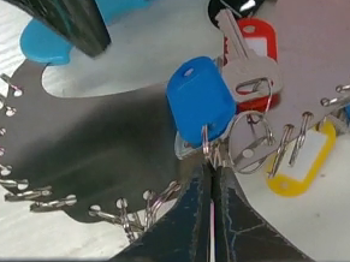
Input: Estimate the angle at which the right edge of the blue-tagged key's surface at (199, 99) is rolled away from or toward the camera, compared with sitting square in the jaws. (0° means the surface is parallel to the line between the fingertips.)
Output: 22 deg toward
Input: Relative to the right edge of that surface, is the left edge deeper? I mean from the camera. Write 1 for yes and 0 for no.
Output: 1
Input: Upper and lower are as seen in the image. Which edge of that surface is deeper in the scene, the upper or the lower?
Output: upper
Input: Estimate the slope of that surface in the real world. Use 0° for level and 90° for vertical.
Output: 44 deg
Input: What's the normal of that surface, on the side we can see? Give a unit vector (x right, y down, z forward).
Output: (-0.45, -0.54, -0.72)
